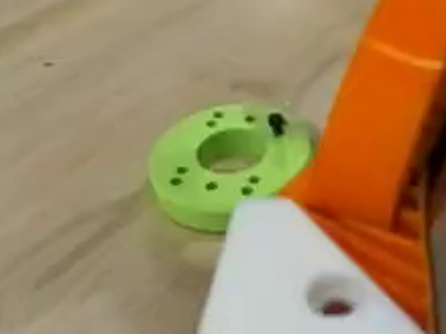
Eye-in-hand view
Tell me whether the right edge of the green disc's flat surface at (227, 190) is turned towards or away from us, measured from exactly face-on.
Towards
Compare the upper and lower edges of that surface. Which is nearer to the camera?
Lower
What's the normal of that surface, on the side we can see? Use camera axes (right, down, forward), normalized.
x=-0.17, y=-0.73, z=-0.66
